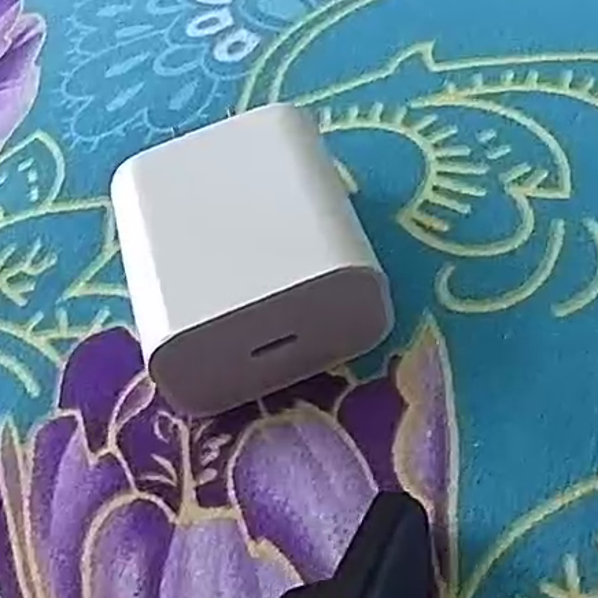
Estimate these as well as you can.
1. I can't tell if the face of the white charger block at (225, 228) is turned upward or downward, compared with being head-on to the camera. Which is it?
up
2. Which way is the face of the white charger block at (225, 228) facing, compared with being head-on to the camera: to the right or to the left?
left
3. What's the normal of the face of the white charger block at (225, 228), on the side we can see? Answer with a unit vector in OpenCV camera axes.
[-0.22, -0.55, -0.80]
